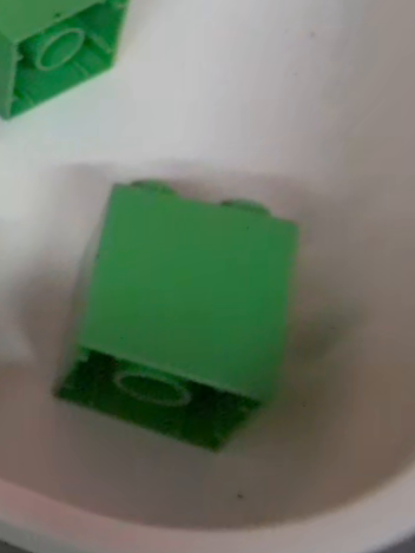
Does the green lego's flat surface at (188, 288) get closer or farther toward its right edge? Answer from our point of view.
farther

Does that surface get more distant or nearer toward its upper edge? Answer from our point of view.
more distant

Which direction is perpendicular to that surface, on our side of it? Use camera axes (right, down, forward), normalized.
(0.24, -0.45, -0.86)

